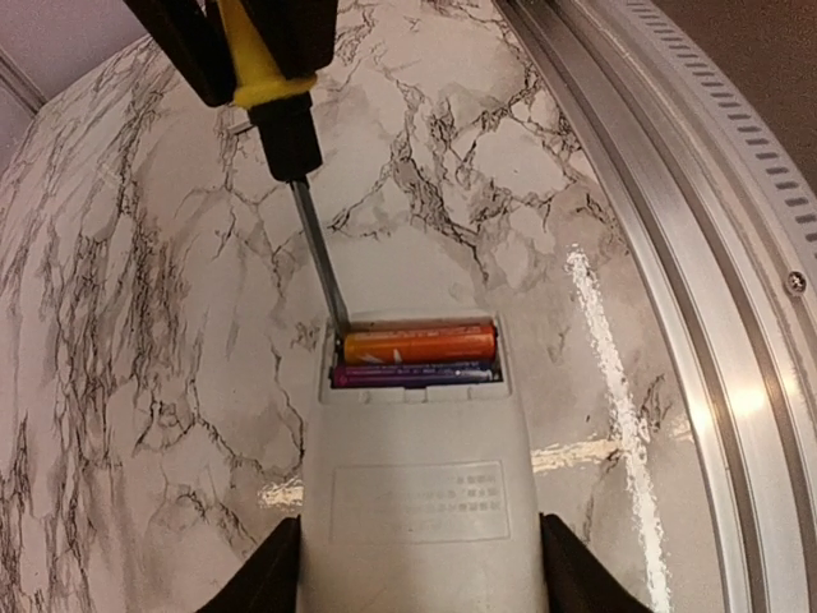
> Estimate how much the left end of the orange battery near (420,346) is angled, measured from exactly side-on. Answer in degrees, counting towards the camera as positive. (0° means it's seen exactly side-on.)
0
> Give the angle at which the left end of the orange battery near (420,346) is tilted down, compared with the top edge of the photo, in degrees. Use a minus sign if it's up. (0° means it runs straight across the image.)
3
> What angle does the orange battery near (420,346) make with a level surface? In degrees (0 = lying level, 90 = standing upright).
11 degrees
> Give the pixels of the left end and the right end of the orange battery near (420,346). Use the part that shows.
(343,349) and (496,342)
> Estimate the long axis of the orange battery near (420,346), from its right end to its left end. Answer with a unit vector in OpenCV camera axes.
[-1.00, 0.05, 0.02]
